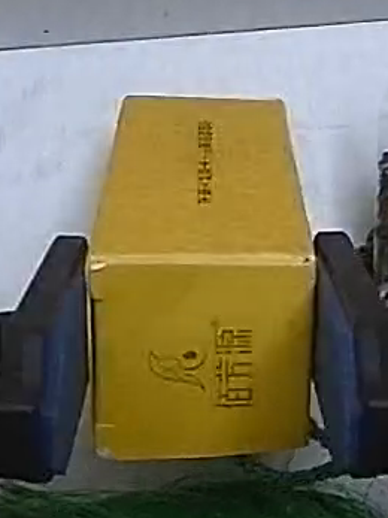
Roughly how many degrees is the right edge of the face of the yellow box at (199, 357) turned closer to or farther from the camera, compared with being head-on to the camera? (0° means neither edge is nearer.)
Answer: 2 degrees farther
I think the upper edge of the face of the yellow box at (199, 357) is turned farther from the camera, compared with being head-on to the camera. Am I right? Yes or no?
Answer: no
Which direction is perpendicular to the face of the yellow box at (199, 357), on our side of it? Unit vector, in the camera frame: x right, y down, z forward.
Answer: (0.03, 0.36, -0.93)
